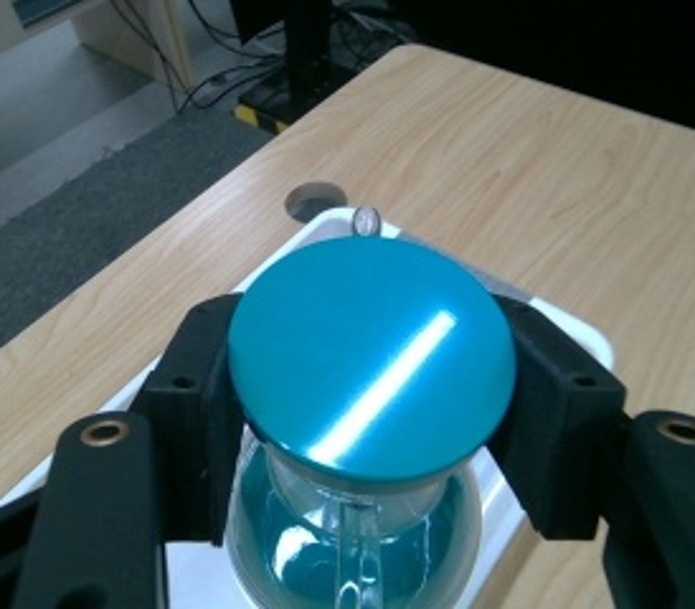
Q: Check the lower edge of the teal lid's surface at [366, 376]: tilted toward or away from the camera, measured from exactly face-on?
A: Toward
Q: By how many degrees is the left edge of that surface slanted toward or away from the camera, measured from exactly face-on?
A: 7 degrees toward
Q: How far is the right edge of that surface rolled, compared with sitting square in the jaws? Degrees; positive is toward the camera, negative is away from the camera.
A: -1
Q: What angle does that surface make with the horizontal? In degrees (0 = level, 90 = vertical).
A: 6 degrees
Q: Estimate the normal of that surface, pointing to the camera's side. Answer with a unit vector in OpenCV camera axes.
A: (0.08, -0.60, -0.80)
